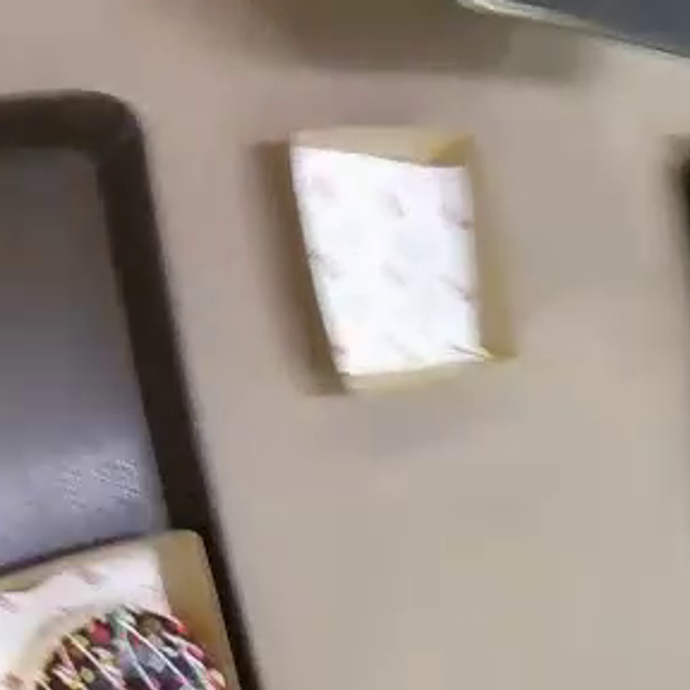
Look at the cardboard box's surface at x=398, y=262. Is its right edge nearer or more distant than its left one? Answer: More distant
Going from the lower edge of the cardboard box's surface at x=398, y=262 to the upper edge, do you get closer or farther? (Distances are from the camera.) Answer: Farther
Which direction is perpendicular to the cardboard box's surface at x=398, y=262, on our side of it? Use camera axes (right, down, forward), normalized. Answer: [0.55, -0.15, -0.82]
